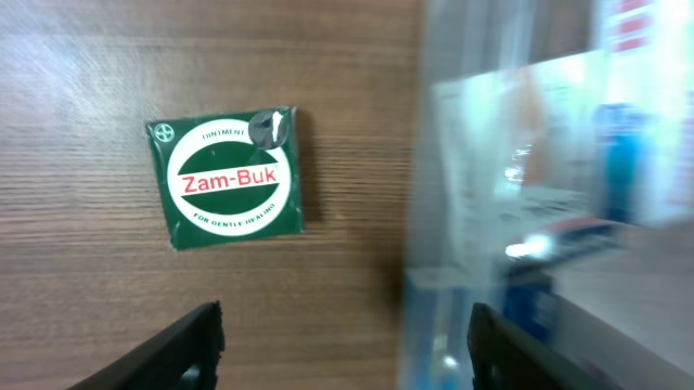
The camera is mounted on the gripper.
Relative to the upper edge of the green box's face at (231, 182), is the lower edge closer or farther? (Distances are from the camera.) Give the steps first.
Normal (right, down, forward): (0.15, 0.23, -0.96)
Result: Farther
